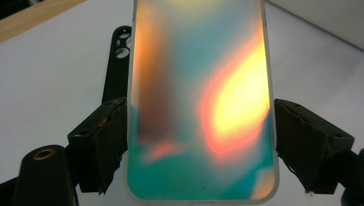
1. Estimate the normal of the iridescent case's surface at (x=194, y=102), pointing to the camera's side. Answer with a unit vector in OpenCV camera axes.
(-0.03, -0.20, -0.98)
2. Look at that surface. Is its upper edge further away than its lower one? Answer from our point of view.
Yes
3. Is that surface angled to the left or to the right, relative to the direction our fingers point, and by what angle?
To the left by 2 degrees
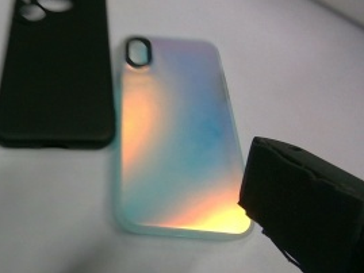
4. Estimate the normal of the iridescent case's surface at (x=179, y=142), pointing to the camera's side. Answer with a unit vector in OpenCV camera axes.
(0.32, -0.51, -0.80)
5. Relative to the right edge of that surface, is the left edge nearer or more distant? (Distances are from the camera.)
Nearer
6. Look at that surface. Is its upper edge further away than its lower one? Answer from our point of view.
Yes
